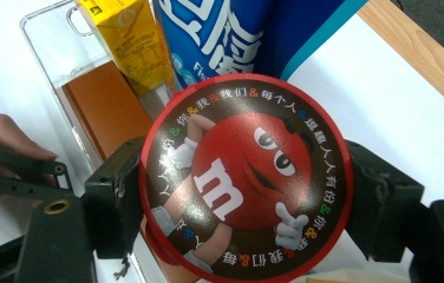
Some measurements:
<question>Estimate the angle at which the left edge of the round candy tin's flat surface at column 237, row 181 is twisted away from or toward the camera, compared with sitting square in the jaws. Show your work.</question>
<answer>Normal (right, down, forward): [0.03, -0.13, -0.99]
Line between the fingertips: [1.00, 0.01, 0.04]
Result: 1° away.</answer>
